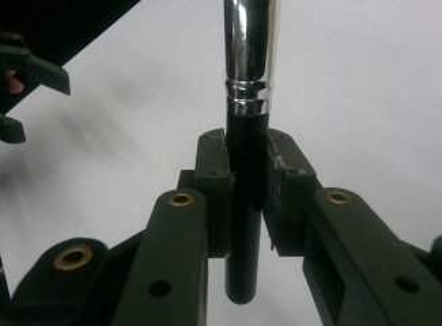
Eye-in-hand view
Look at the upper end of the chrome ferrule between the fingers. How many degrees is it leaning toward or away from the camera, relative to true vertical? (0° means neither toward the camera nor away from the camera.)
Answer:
22 degrees away.
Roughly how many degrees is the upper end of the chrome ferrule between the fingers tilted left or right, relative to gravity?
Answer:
26 degrees right.
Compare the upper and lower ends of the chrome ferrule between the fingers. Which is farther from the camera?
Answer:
Lower.
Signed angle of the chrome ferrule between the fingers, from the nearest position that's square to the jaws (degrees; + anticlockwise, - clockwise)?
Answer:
0
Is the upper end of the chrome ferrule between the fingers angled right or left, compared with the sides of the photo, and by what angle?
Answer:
3 degrees right.
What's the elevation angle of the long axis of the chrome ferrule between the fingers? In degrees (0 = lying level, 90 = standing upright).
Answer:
57 degrees.
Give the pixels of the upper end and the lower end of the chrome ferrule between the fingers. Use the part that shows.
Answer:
(253,0) and (247,116)
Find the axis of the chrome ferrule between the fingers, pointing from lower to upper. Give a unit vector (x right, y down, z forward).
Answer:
(0.01, -0.86, -0.52)
